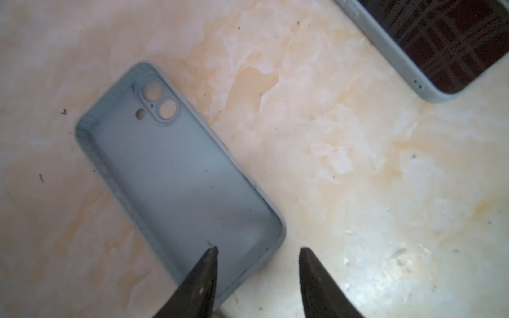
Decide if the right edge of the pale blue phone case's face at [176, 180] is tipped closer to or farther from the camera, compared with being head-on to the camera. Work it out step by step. Normal (right, down, forward): [-0.08, -0.11, -0.99]
Result: Closer to the camera
